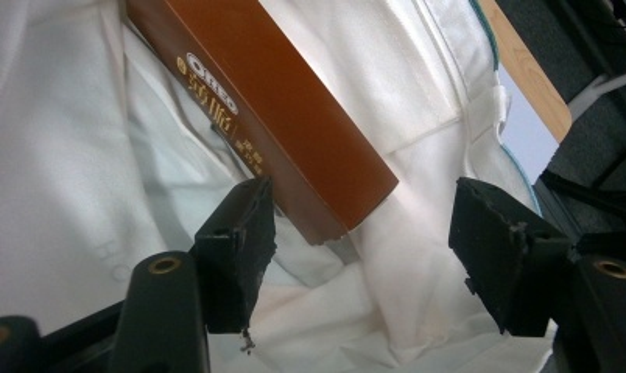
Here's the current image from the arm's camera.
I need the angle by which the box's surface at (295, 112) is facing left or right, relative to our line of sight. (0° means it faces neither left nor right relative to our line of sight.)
right by 18°

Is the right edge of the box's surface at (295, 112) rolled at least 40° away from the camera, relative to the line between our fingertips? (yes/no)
no

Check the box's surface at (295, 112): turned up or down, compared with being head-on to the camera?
up

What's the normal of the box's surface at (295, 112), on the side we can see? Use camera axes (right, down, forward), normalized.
[0.33, -0.23, -0.92]

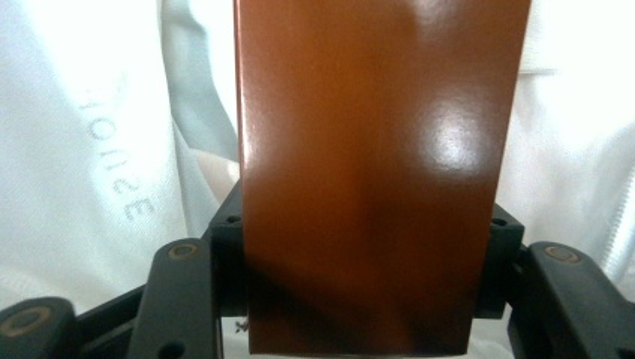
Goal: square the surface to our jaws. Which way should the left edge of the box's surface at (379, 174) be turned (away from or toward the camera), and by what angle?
turn it toward the camera by 2°

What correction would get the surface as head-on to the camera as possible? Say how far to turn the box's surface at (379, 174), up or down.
turn it up by 14°

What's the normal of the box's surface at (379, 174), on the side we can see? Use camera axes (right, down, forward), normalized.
[-0.03, 0.25, -0.97]

